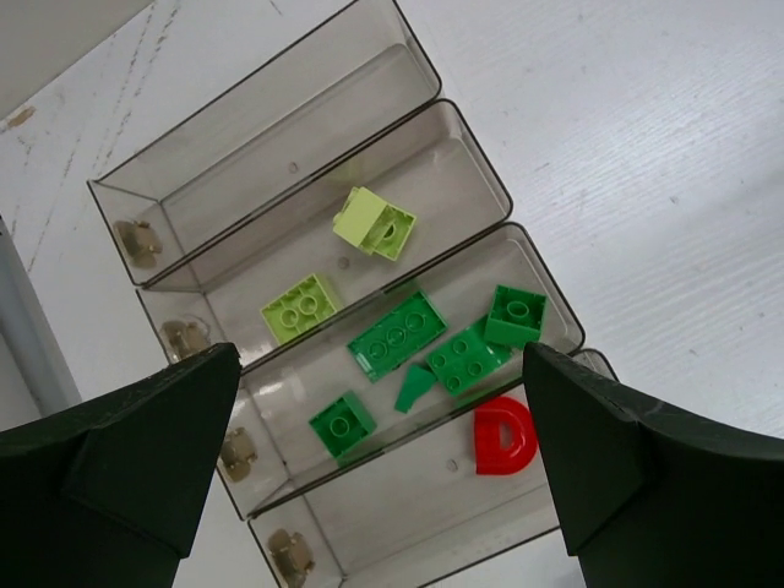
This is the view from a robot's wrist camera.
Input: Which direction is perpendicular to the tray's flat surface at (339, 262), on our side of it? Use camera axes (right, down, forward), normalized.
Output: [-0.22, -0.02, -0.98]
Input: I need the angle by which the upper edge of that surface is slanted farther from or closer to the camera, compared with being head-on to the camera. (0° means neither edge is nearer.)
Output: Farther from the camera by 5 degrees.
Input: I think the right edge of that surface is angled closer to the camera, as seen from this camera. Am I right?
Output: Yes.
